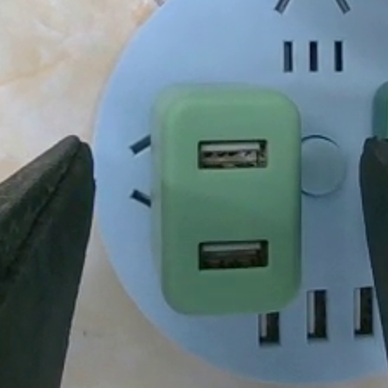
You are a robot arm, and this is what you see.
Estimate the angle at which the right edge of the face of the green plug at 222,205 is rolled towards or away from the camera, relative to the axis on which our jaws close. 8° away from the camera.
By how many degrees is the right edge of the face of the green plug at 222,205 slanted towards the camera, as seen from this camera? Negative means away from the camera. -7
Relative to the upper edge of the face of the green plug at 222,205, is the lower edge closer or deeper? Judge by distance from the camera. Deeper.
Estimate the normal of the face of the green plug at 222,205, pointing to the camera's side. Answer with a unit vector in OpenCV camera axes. x=0.08, y=0.17, z=-0.98
